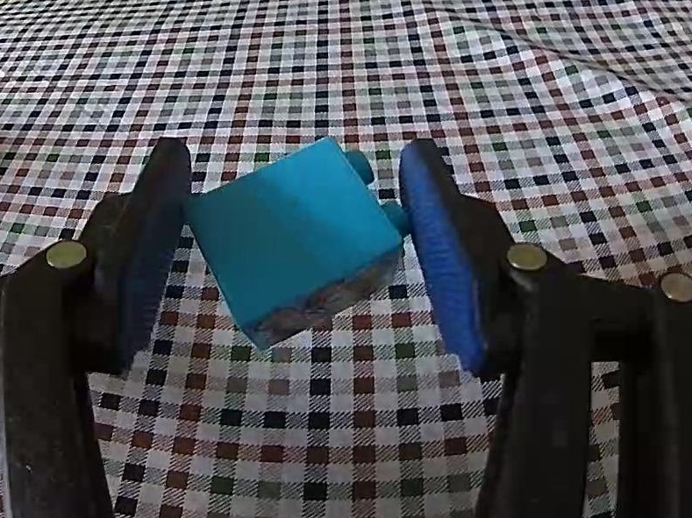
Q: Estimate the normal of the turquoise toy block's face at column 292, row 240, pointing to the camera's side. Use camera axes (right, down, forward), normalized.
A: x=0.06, y=-0.33, z=-0.94
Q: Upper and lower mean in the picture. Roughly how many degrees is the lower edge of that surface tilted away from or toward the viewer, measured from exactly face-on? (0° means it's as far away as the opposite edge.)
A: 21 degrees toward the viewer
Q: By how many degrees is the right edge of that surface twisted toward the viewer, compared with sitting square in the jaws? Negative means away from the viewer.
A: 1
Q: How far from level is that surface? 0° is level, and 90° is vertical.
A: 17 degrees
